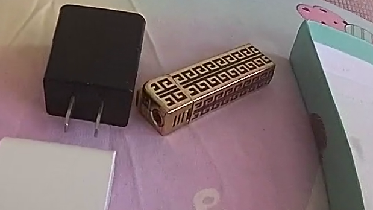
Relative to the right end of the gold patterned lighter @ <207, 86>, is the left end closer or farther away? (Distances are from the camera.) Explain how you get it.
Ends: left <142, 116>; right <272, 57>
Axis, right to left (right, down, forward): x=-0.73, y=0.36, z=-0.58
Result: closer
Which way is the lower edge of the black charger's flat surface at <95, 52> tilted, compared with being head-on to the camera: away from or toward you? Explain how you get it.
Normal (right, down, forward): x=0.25, y=-0.60, z=-0.76
Result: toward me
